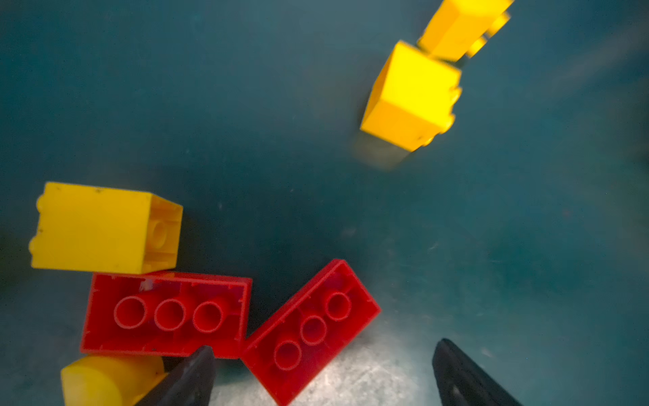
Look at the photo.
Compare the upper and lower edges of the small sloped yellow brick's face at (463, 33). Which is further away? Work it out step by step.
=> Normal (right, down, forward): [0.06, 0.98, -0.17]
Result: The lower edge
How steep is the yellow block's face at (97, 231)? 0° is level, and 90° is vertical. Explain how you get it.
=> Normal (right, down, forward): [0.20, -0.16, -0.97]
Up: [0.18, -0.15, -0.97]
Result: 1 degree
